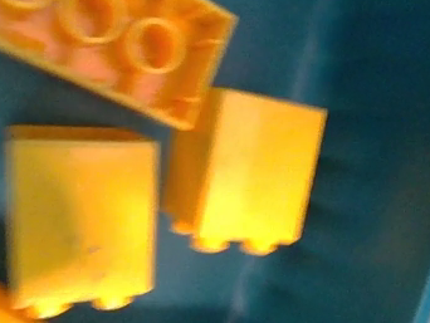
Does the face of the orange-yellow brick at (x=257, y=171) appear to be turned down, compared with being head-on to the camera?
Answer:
yes
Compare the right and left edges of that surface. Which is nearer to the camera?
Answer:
left
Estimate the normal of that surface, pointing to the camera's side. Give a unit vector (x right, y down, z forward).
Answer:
[0.39, 0.17, -0.91]
